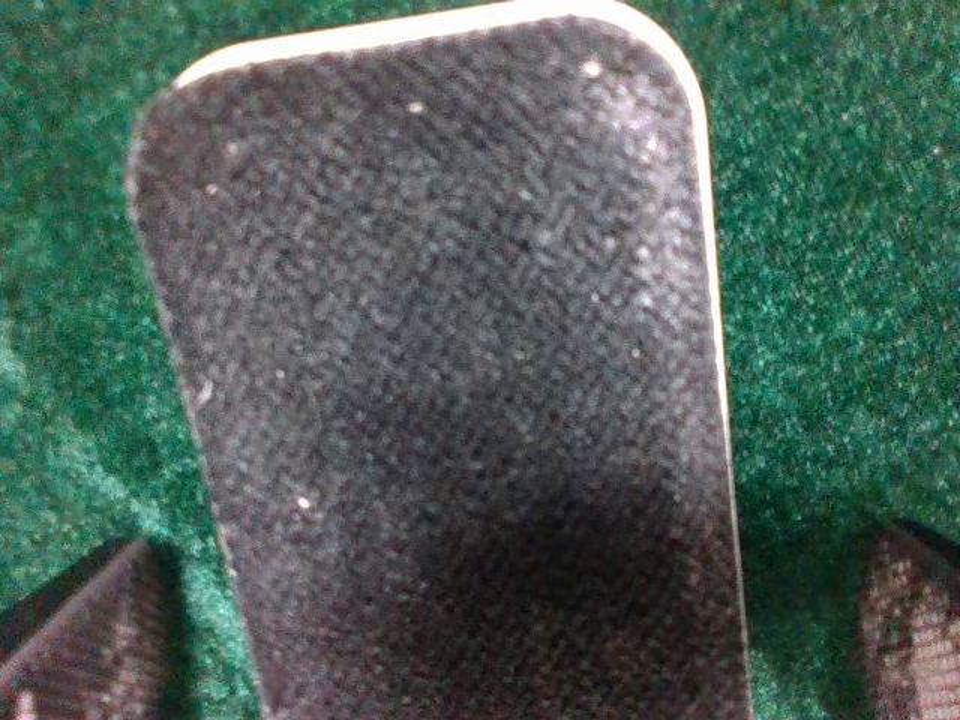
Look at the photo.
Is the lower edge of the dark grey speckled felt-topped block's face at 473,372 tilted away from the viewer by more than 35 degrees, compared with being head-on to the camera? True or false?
false
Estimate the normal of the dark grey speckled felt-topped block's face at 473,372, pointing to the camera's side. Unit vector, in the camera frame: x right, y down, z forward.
x=-0.01, y=0.27, z=-0.96
